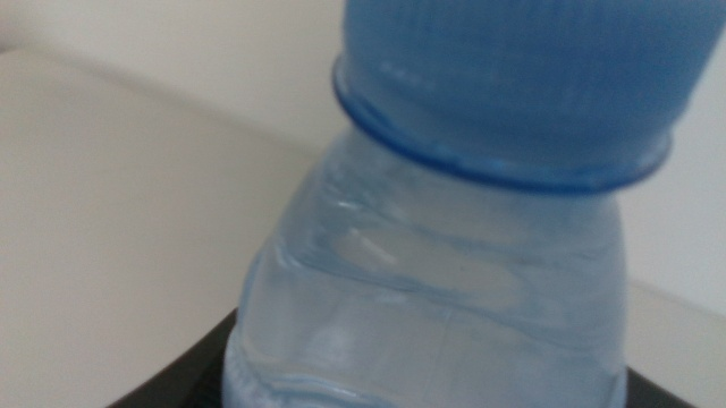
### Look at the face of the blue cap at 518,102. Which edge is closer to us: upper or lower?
Upper

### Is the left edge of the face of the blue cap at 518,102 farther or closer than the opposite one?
Farther

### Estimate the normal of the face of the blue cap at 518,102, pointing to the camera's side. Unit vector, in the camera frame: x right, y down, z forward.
[-0.53, 0.58, -0.62]

